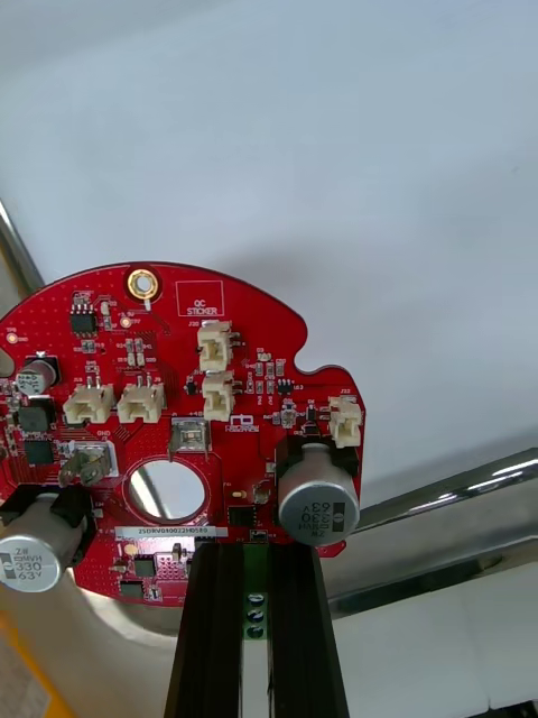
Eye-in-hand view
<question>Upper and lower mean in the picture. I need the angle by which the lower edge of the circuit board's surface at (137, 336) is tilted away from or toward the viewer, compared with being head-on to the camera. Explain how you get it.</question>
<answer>Normal (right, down, forward): x=0.03, y=0.33, z=-0.94
Result: 17 deg away</answer>
